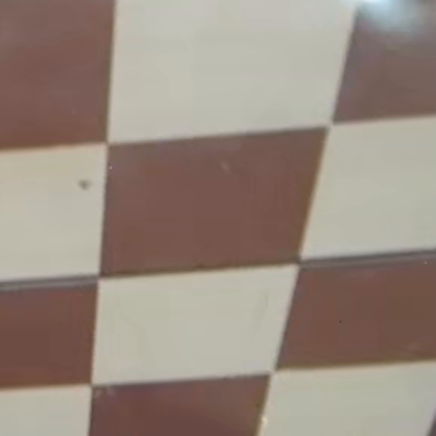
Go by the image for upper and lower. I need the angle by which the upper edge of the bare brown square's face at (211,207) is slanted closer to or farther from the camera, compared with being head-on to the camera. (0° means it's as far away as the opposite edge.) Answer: 59 degrees closer.
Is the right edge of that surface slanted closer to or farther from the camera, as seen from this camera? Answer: Farther.
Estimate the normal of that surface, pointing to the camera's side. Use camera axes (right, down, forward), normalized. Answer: x=0.26, y=0.83, z=-0.49
